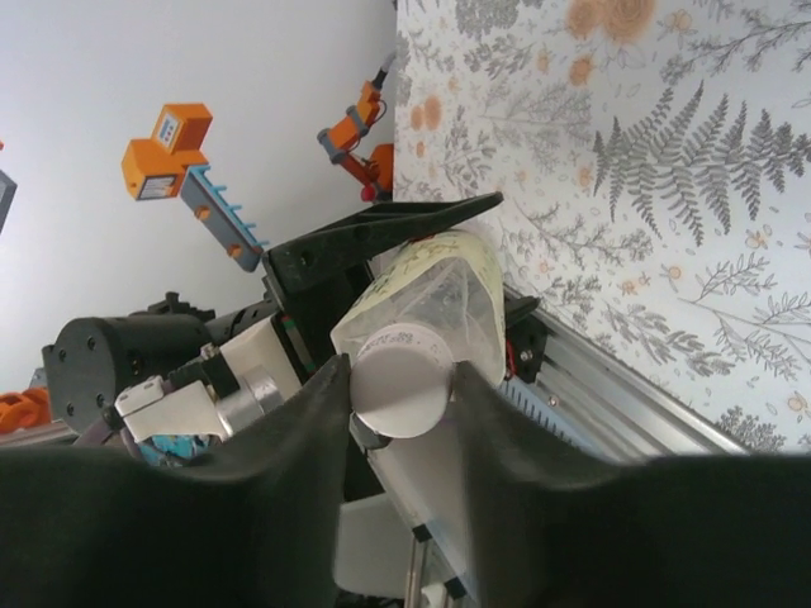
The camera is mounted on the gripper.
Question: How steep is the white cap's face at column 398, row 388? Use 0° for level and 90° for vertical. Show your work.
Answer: Normal (right, down, forward): (-0.08, 0.24, -0.97)
Up: (-0.89, 0.19, -0.41)
Result: 59°

